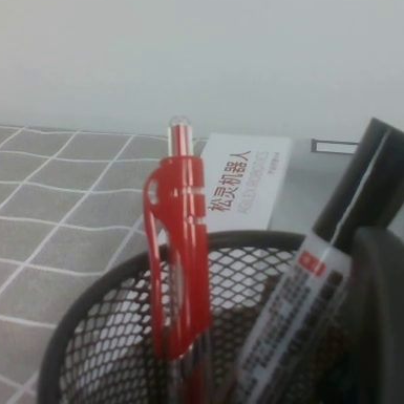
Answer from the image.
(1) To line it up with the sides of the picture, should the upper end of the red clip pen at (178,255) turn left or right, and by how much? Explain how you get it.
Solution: Ends: upper (173,118); lower (184,403)
Result: turn it right by 2°
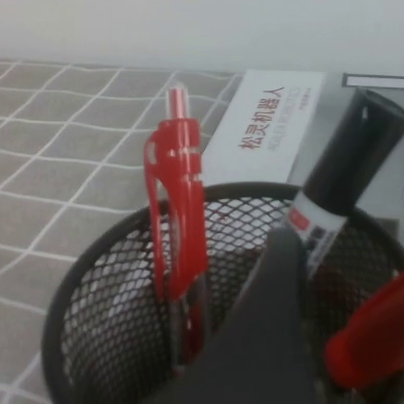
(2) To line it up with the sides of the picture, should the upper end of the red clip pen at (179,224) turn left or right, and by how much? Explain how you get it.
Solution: Ends: upper (168,86); lower (189,370)
Result: turn it right by 4°
